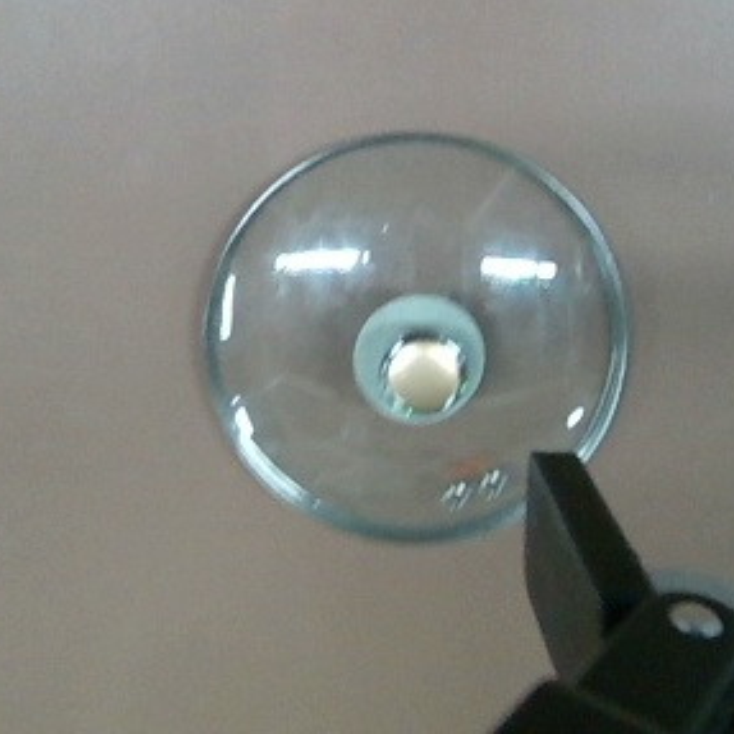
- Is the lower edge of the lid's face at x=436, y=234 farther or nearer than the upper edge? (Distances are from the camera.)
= Farther
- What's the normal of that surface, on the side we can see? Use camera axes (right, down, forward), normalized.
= (0.02, 0.31, -0.95)
